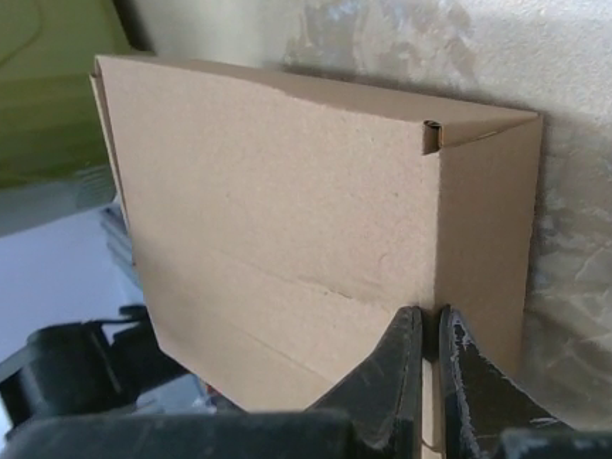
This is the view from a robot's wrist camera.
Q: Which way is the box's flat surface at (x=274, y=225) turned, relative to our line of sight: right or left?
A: left
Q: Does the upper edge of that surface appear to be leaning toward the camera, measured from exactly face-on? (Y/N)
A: Y
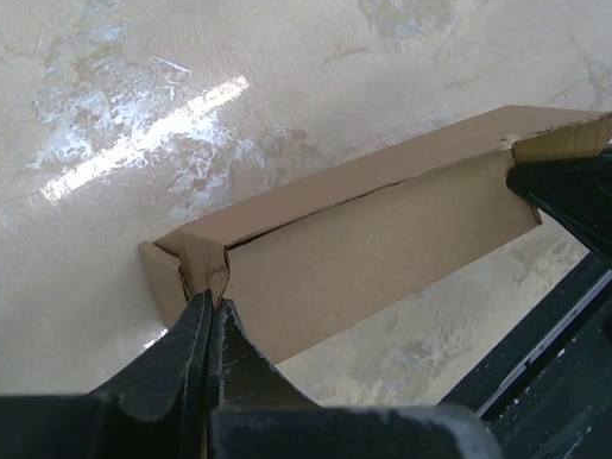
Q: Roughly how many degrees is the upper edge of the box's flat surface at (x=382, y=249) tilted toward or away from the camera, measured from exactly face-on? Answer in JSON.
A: {"direction": "away", "degrees": 1}
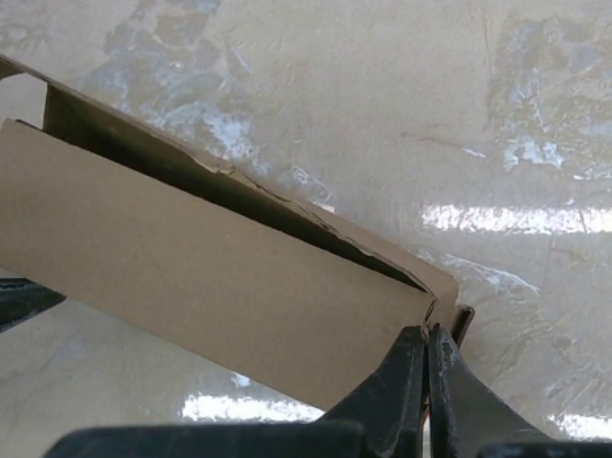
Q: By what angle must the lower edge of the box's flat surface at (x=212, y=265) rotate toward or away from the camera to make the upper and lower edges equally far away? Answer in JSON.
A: {"turn": "away", "degrees": 8}
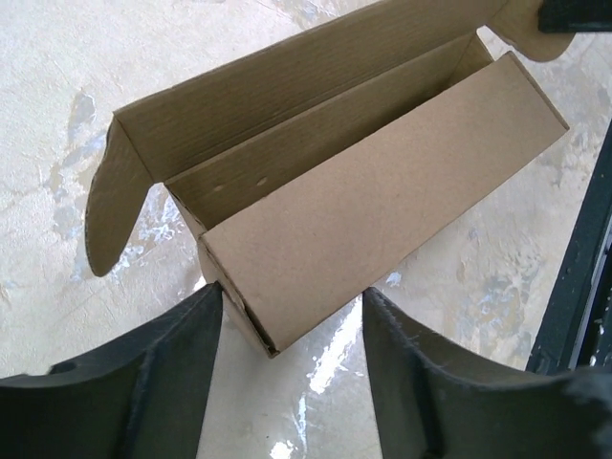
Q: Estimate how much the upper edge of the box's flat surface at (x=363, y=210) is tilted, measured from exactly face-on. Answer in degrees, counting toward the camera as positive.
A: -17
